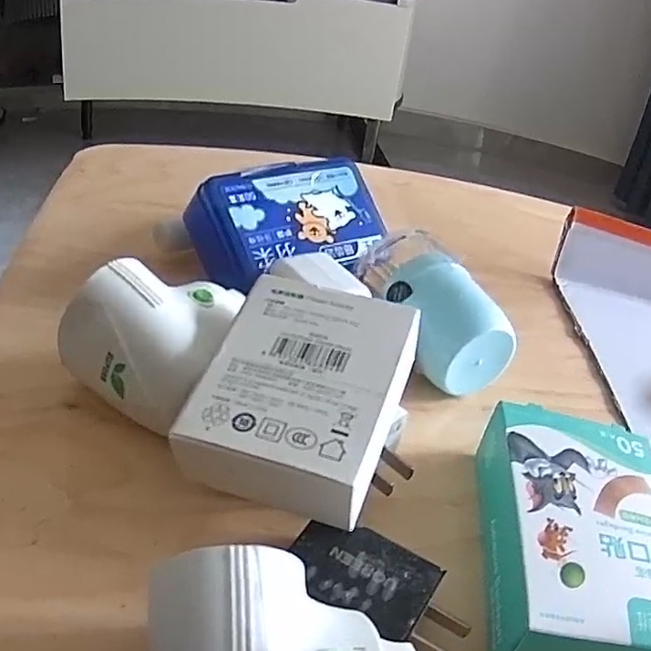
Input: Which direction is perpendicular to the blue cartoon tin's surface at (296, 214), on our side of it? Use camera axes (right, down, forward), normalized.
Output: [0.51, -0.29, -0.81]
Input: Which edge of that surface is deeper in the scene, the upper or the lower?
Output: The upper edge
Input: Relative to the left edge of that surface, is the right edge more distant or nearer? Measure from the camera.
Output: More distant
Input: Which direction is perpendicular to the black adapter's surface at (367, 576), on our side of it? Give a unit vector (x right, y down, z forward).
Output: [0.15, -0.79, -0.59]
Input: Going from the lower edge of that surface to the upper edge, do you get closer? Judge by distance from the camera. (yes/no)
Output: No
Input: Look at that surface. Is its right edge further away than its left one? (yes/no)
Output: Yes
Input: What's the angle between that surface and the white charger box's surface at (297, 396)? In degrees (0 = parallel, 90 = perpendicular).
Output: 13°
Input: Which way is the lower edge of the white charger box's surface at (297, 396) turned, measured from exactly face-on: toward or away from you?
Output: Toward me
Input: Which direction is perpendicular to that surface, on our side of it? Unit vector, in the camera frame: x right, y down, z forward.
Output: [-0.03, -0.72, -0.70]
